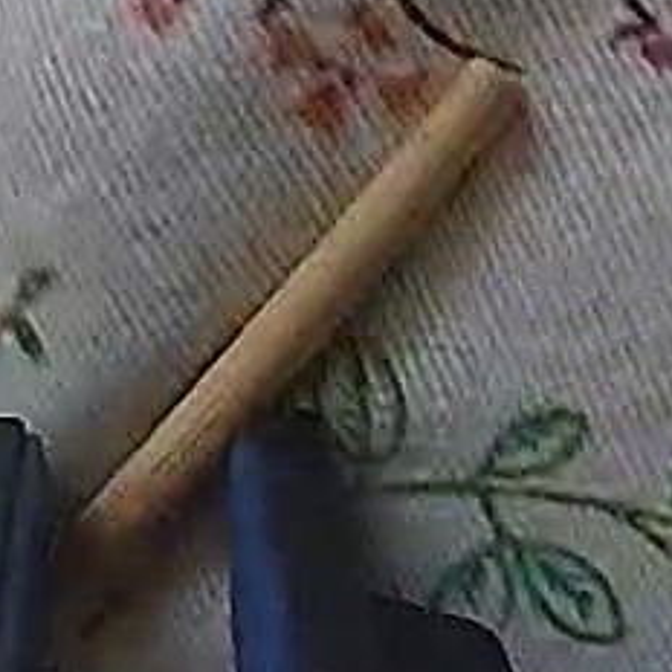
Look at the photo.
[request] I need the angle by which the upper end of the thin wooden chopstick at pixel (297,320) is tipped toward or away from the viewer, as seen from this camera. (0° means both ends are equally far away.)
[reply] Toward the viewer by 18°.
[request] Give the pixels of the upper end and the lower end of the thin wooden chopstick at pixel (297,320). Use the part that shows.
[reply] (509,72) and (79,563)
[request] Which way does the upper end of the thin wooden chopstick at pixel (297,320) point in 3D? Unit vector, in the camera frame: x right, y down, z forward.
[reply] (0.63, -0.72, -0.29)
